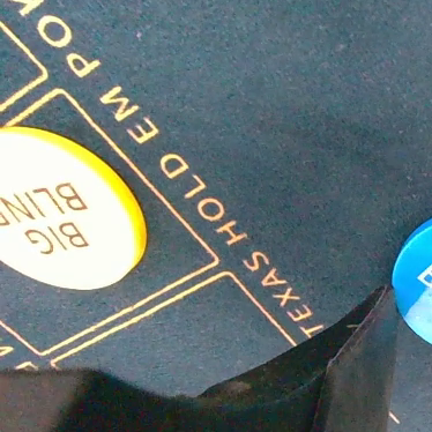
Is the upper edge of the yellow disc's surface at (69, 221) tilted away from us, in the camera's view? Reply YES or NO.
NO
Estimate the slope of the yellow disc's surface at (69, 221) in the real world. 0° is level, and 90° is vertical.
1 degree.
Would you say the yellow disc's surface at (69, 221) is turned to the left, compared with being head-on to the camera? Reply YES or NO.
YES
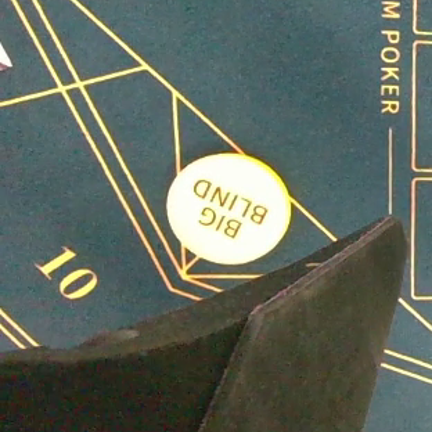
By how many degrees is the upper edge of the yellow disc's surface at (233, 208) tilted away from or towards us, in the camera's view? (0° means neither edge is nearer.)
15 degrees towards us.
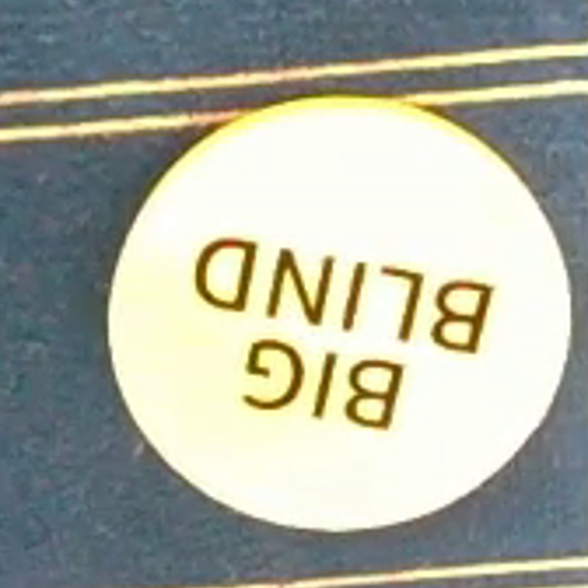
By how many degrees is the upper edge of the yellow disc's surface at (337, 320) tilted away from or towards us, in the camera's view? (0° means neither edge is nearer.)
22 degrees towards us.
